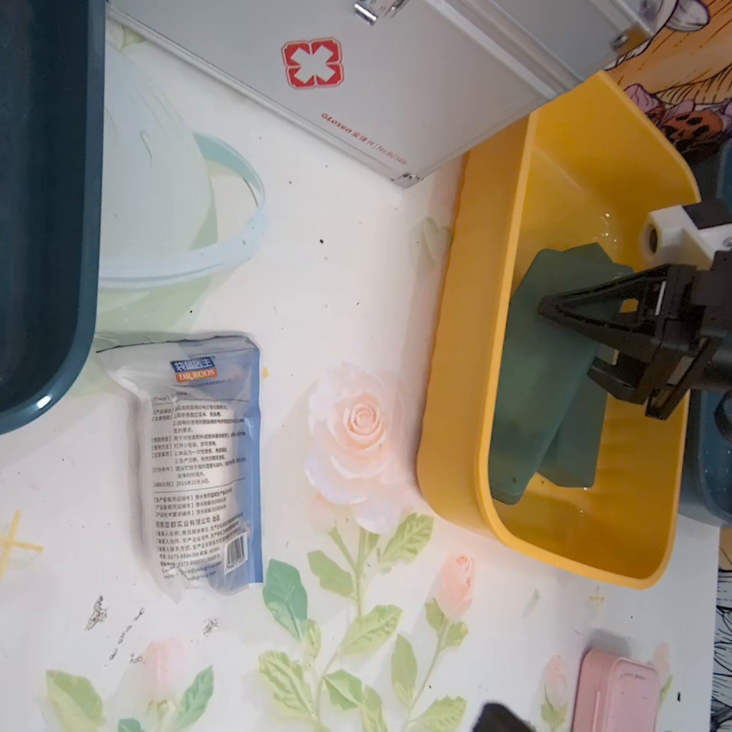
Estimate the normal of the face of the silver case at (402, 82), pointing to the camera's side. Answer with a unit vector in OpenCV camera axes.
(-0.11, 0.96, -0.27)
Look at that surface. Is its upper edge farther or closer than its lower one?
Closer
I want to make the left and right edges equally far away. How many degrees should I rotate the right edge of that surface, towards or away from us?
Turn it 4° away from us
